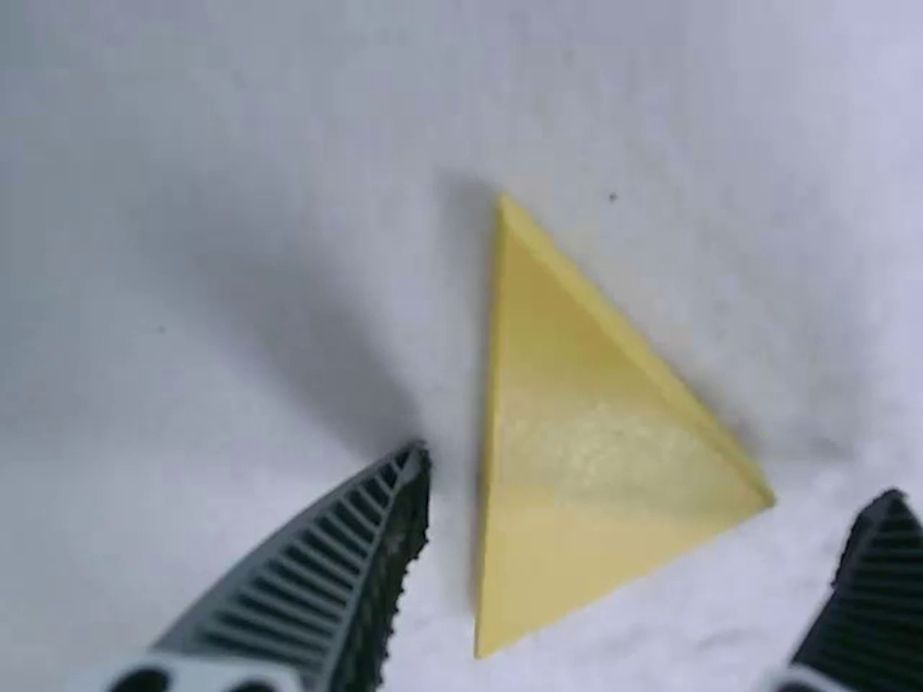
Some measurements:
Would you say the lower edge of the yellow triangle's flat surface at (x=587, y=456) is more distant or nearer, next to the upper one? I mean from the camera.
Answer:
more distant
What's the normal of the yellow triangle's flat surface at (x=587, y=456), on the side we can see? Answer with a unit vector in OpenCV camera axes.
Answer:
[-0.03, 0.50, -0.86]
